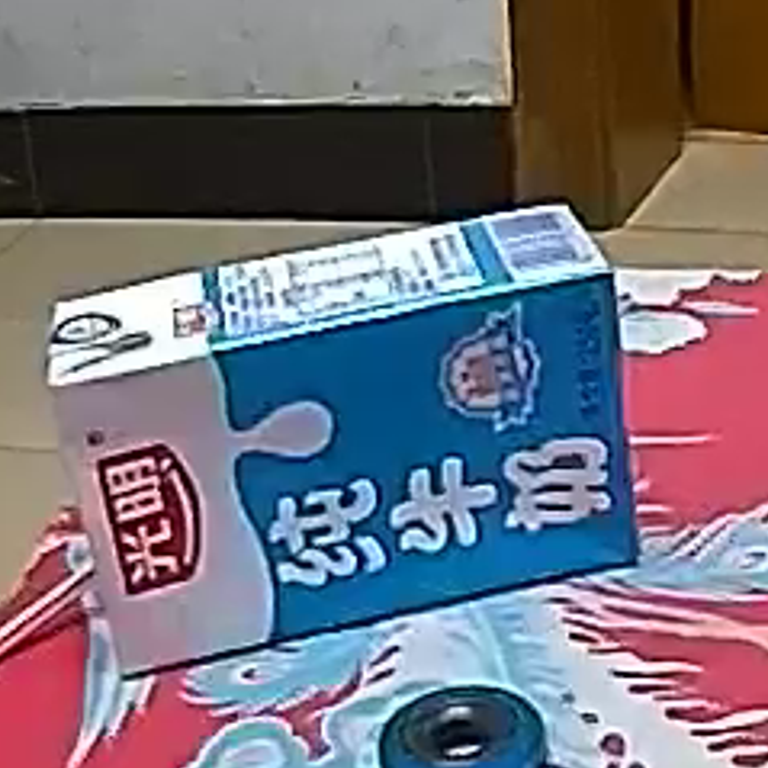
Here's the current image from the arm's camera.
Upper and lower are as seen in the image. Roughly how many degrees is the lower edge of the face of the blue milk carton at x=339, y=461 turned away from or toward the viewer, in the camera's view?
away by 26°
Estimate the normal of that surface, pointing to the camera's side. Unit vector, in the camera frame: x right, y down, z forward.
[0.14, 0.41, -0.90]
